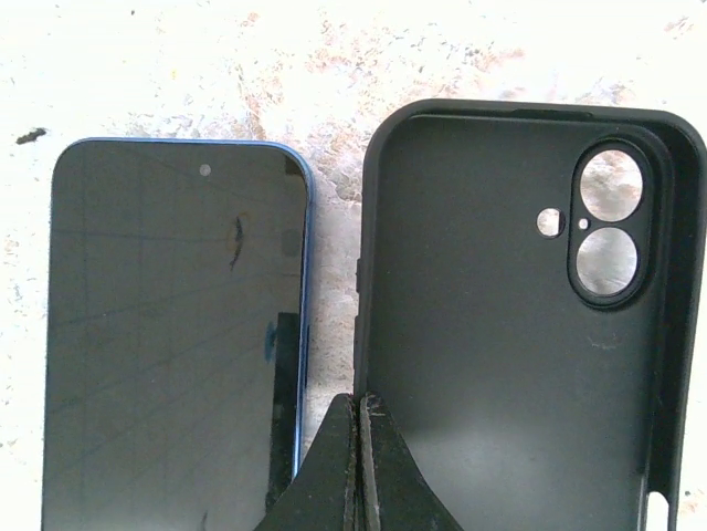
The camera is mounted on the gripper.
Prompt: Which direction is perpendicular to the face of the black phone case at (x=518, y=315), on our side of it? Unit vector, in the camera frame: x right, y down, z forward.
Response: [-0.01, 0.06, -1.00]

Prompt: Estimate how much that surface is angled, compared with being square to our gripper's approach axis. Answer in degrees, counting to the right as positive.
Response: 0

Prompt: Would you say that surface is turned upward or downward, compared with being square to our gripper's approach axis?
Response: upward

